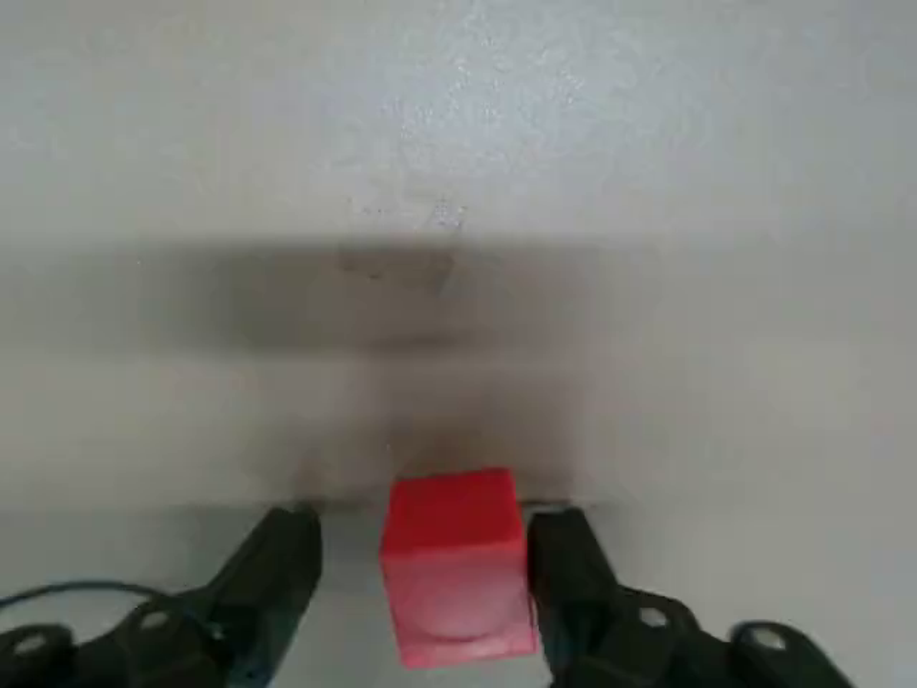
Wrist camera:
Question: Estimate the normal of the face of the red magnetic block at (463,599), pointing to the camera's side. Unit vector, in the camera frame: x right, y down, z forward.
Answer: (0.00, 0.28, -0.96)

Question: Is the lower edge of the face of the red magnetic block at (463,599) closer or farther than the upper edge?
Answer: farther

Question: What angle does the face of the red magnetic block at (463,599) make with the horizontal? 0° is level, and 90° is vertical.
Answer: 2°

